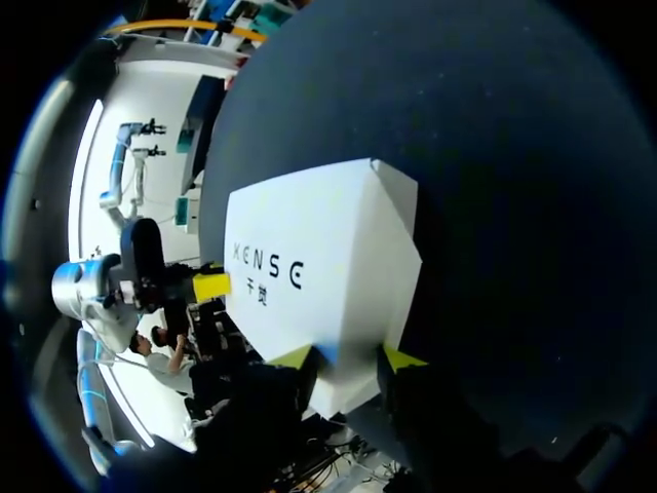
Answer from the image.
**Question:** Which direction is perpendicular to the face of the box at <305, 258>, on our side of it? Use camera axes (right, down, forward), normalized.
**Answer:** [-0.72, -0.01, -0.69]

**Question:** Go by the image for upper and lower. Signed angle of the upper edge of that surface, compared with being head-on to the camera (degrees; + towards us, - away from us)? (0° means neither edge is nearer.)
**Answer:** 3

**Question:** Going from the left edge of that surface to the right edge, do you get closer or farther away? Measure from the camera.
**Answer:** Closer

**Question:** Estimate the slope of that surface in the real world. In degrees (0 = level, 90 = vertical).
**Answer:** 0°

